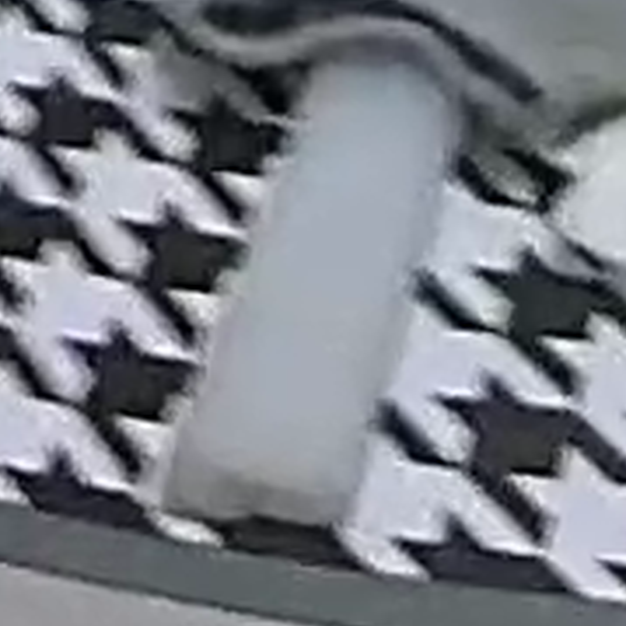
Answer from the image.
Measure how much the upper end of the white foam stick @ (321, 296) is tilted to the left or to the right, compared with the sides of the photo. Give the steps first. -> Ends: upper (397, 56); lower (241, 534)
Result: Right by 18°.
